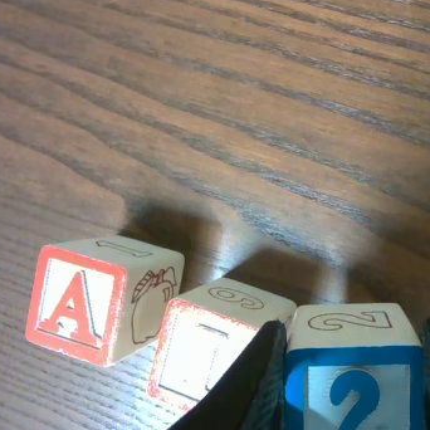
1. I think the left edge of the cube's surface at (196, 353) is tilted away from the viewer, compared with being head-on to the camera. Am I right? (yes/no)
yes
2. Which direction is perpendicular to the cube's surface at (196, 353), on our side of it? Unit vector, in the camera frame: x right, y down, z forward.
[-0.46, 0.03, -0.89]
